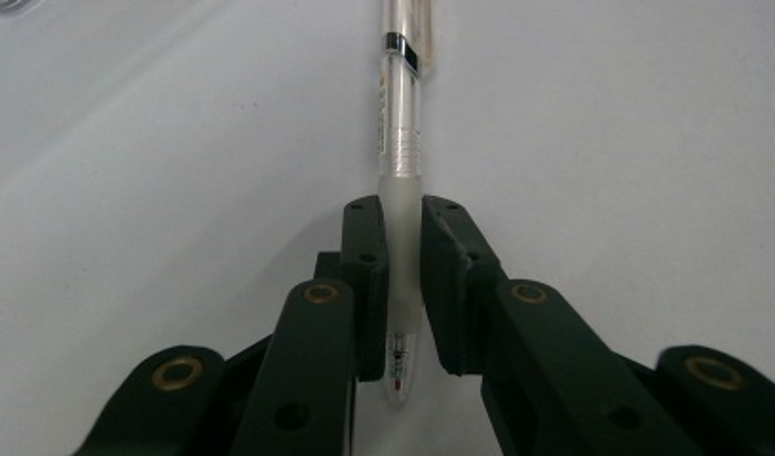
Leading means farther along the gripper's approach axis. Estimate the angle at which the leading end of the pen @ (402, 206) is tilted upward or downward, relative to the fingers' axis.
upward by 68 degrees
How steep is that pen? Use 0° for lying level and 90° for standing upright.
6 degrees
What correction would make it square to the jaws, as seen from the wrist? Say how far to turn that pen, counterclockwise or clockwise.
turn it clockwise by 1 degree
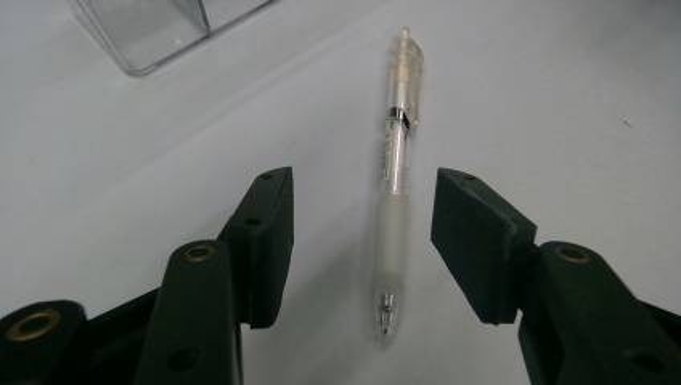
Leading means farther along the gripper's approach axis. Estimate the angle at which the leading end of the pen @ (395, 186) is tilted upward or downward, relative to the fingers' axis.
upward by 51 degrees
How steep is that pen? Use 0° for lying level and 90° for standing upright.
1 degree
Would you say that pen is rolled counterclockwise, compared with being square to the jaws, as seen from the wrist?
nope
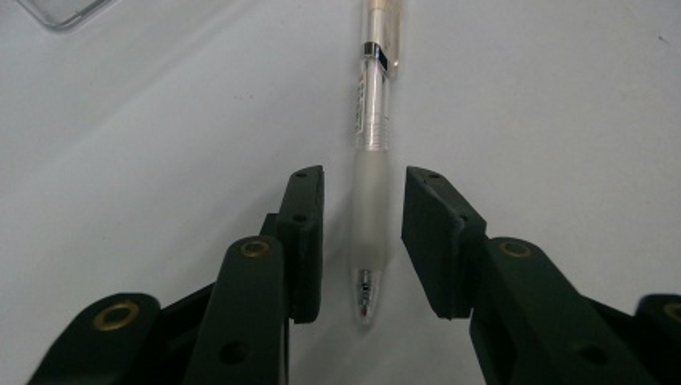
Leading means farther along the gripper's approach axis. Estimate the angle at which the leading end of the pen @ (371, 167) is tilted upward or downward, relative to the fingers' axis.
upward by 59 degrees
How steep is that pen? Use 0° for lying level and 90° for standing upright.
1 degree
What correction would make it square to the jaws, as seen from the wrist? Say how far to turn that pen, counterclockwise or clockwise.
turn it counterclockwise by 5 degrees
